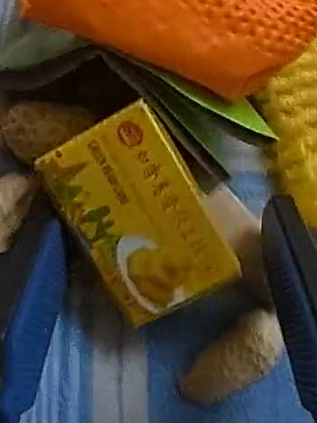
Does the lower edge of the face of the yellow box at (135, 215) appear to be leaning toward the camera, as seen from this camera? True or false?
false
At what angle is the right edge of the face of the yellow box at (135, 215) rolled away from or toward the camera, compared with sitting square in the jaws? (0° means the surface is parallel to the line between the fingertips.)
toward the camera by 3 deg
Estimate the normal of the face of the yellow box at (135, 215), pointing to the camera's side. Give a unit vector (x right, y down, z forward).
[-0.06, 0.19, -0.98]
